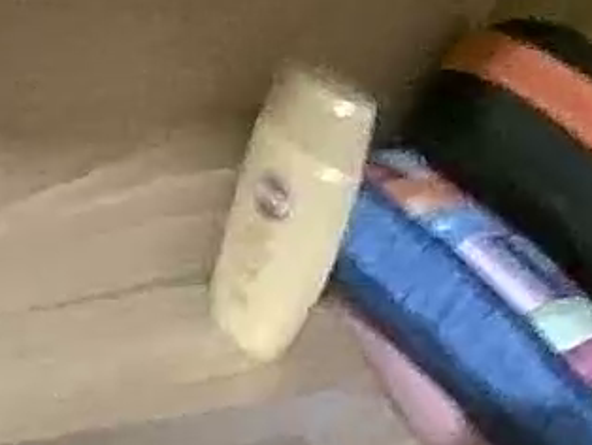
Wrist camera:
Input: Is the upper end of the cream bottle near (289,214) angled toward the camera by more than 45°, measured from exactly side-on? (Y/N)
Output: N
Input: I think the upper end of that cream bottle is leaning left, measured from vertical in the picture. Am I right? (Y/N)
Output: N
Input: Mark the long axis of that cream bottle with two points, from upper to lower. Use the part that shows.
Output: (328,70) and (243,357)
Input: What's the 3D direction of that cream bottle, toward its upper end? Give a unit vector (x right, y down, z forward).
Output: [0.30, -0.86, -0.42]
